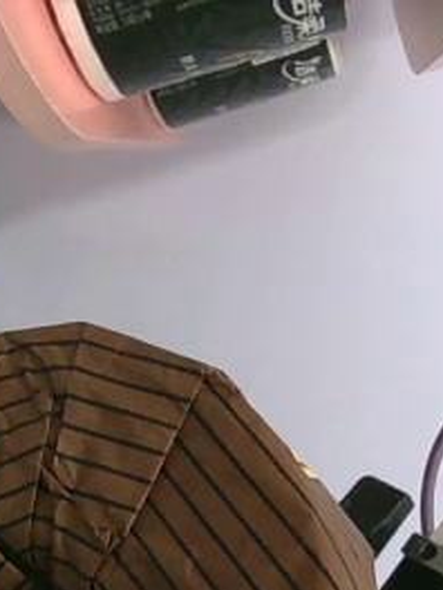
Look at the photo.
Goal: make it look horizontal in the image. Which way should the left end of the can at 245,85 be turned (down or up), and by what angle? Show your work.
Ends: left 153,112; right 339,58
Result: turn it 16 degrees up
